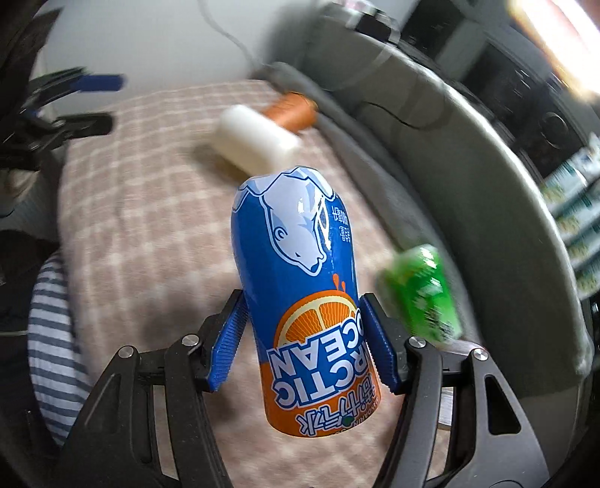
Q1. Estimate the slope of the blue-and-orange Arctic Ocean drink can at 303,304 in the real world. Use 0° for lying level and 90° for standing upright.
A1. 10°

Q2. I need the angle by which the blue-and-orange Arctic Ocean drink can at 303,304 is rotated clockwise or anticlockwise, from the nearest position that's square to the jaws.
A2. anticlockwise by 12°

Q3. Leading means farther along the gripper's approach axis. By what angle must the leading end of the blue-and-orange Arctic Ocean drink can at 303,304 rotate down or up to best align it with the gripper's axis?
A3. turn it down by 59°

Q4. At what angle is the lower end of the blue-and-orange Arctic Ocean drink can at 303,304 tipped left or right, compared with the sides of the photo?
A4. right by 10°

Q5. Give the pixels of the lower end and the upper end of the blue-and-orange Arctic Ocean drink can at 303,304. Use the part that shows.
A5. 328,434 and 281,169

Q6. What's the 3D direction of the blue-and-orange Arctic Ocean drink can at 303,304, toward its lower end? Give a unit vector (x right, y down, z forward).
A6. x=0.17, y=0.95, z=-0.25

